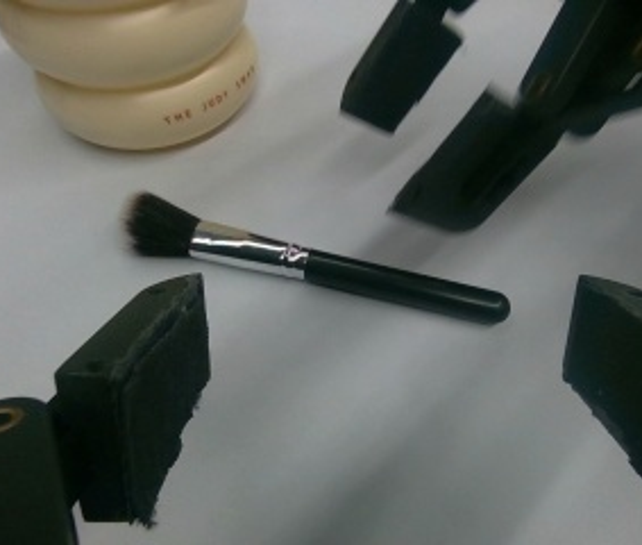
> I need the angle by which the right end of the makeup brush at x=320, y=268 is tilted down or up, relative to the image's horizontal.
Down by 13°.
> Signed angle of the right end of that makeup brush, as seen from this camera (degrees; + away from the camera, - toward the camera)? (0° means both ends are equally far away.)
-13
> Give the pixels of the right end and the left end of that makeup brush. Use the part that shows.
x=508, y=312 and x=124, y=223
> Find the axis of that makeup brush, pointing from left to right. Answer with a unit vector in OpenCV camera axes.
(0.96, 0.22, -0.19)
